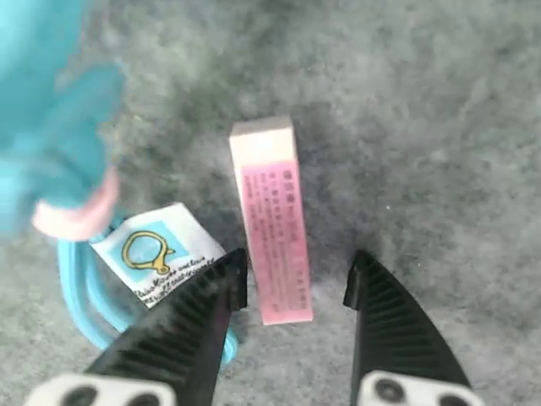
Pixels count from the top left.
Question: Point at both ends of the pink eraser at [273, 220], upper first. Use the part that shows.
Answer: [258, 119] and [288, 324]

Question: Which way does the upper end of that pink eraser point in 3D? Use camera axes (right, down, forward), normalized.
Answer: x=-0.13, y=-0.90, z=-0.41

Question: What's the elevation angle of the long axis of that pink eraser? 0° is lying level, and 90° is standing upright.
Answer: 1°

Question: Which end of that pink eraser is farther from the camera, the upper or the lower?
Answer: lower

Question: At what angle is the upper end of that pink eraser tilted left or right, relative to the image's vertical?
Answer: 8° left

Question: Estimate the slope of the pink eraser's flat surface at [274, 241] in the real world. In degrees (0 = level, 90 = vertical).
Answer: 2°

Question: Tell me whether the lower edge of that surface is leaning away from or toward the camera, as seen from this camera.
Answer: away

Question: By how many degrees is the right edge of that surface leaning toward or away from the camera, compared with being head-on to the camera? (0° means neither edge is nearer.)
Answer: 0°

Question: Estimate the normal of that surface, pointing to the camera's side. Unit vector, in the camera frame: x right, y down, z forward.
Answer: x=-0.01, y=0.42, z=-0.91

